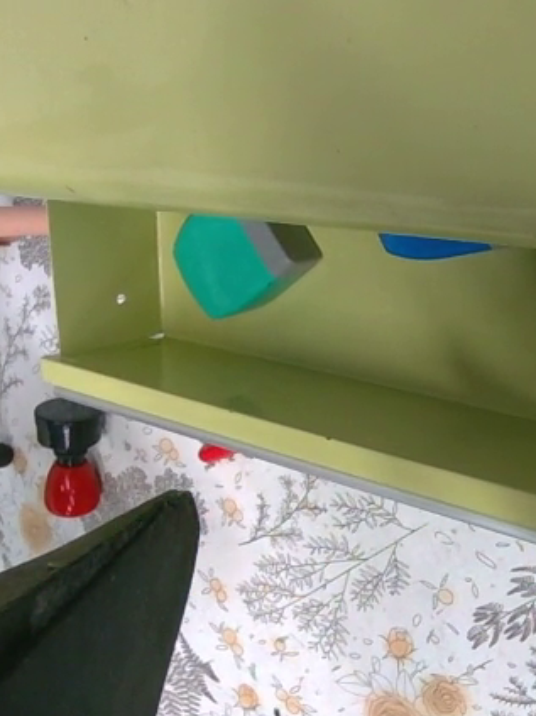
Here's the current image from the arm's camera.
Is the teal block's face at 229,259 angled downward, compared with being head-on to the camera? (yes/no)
yes
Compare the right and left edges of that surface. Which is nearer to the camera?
right
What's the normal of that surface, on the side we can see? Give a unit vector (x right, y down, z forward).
x=-0.63, y=0.22, z=-0.74
